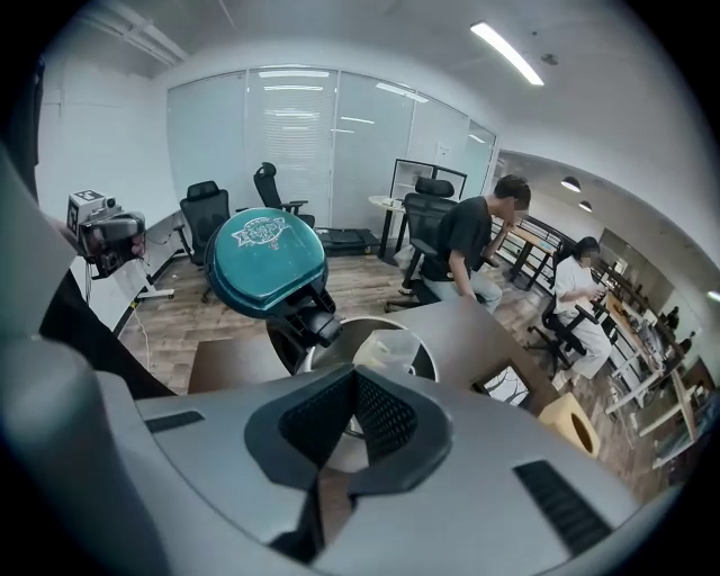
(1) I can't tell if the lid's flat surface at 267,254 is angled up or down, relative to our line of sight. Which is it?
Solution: up
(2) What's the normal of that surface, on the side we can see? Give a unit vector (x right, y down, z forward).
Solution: (0.52, -0.34, -0.79)
